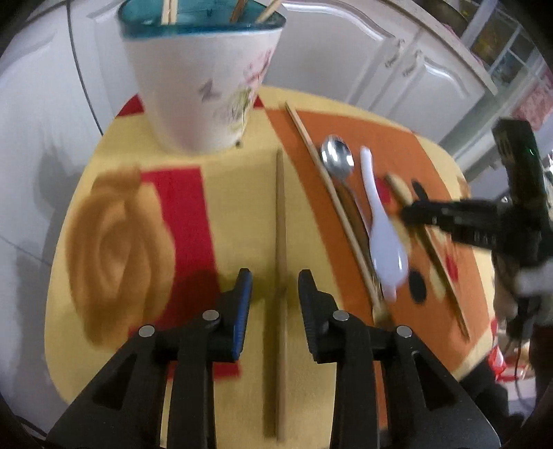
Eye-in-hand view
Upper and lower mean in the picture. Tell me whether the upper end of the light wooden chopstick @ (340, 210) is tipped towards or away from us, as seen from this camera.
Away
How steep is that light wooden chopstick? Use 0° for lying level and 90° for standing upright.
0 deg
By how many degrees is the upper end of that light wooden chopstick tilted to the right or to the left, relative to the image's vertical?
Left by 23 deg
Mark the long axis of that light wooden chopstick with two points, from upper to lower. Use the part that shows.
(286, 103) and (381, 323)
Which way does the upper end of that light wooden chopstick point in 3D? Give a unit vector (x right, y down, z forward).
x=-0.29, y=-0.90, z=0.34
